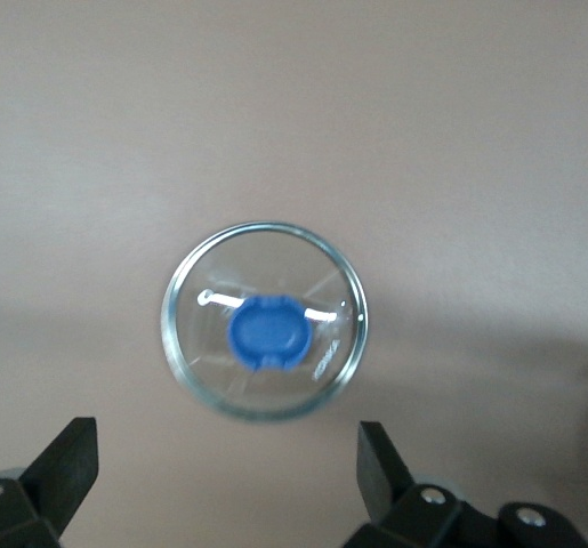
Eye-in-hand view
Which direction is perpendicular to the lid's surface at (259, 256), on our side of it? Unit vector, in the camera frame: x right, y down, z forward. (0.11, 0.03, -0.99)
